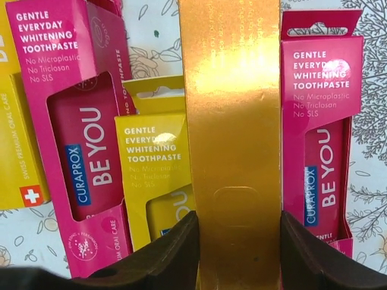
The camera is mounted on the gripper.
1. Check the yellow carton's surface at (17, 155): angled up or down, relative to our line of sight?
Down
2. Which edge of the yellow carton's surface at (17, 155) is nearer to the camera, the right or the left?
Right
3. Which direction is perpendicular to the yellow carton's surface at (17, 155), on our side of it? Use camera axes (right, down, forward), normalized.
(-0.16, 0.07, -0.98)
